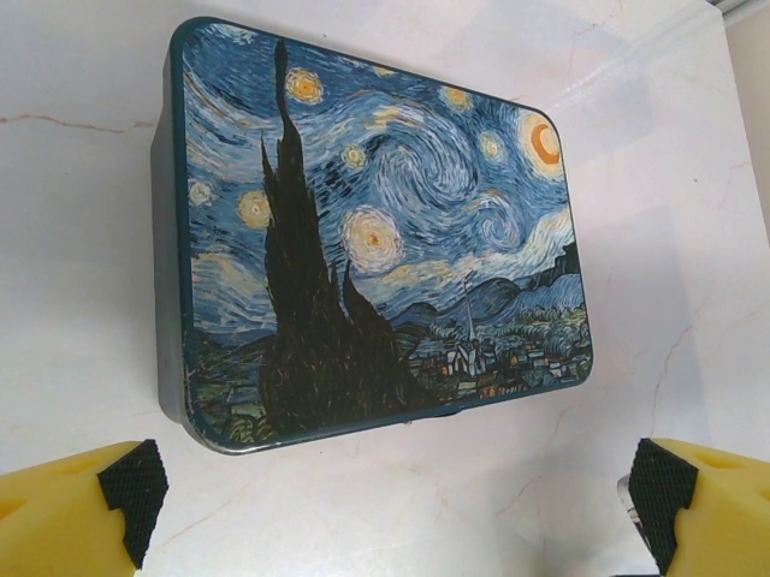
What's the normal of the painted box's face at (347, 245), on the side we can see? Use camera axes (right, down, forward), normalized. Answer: [0.53, -0.16, -0.83]
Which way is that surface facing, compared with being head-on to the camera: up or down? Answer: up
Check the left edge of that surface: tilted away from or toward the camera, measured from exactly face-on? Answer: toward
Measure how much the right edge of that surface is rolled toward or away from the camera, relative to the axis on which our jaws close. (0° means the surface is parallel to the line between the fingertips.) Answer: 33° away
